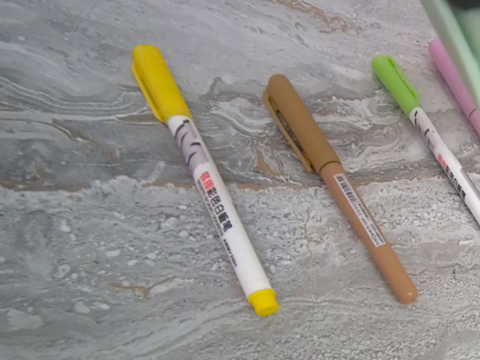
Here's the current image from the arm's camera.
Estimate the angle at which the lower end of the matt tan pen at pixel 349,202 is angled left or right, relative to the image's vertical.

33° right

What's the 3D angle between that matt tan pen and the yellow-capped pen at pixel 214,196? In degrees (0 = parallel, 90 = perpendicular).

5°

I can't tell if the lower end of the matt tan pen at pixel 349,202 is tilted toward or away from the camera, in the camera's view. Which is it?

Toward

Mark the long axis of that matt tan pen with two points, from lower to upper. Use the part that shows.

414,300 and 267,77

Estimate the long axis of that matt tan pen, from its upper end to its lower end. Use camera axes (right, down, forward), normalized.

x=0.36, y=0.70, z=-0.62

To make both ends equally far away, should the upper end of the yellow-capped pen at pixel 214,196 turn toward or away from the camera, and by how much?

Turn it 41° toward the camera

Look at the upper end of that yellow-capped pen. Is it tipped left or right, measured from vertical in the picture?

Left

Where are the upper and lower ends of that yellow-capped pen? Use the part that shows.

140,45 and 271,314

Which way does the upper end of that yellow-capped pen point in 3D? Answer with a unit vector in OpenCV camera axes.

x=-0.27, y=-0.72, z=0.64

